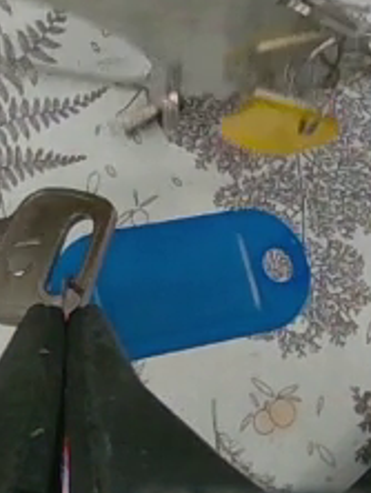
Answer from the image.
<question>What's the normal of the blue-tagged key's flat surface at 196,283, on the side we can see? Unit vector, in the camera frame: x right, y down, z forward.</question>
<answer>(0.47, -0.13, -0.87)</answer>
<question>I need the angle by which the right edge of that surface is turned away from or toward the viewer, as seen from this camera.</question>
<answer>29° away.</answer>
